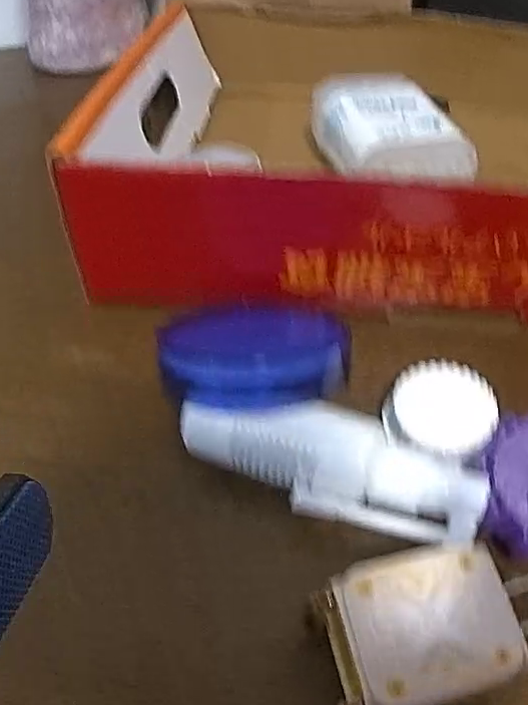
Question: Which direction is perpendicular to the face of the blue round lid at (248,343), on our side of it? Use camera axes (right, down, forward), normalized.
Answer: (-0.01, -0.92, -0.40)

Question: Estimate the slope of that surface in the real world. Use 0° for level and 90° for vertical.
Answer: 23°.

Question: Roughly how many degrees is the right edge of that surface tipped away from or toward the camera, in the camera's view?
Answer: 3° toward the camera.

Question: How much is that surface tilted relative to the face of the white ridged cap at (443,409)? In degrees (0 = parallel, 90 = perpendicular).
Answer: 22°.

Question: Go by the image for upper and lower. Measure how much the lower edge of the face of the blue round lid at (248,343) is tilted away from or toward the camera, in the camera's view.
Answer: 67° toward the camera.

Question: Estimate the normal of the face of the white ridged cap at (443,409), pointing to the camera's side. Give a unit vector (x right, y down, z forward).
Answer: (-0.03, -0.70, -0.72)

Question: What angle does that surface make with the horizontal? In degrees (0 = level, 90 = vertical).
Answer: 1°.

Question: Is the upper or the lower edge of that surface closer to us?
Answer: The lower edge.

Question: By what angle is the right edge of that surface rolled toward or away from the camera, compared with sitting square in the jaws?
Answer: 1° away from the camera.

